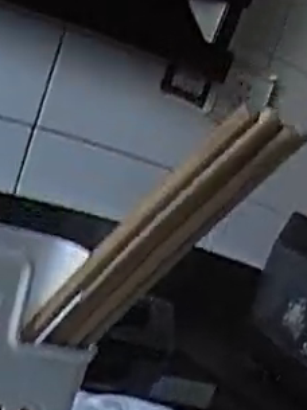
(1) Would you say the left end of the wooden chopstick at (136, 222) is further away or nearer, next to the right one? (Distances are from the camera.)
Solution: further away
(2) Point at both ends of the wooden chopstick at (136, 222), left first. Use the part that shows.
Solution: (23, 339) and (252, 111)
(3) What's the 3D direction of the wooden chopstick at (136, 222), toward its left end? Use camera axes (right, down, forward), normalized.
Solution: [-0.66, 0.70, 0.25]
